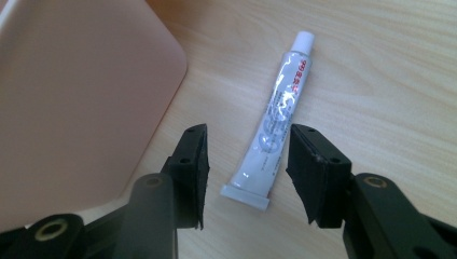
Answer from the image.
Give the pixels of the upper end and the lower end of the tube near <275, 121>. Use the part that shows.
<306, 31> and <246, 205>
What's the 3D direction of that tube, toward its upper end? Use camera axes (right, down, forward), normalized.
[0.32, -0.95, -0.06]
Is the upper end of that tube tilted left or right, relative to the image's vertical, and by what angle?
19° right
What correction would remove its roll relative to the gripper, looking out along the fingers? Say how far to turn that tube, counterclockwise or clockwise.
Turn it 19° counterclockwise
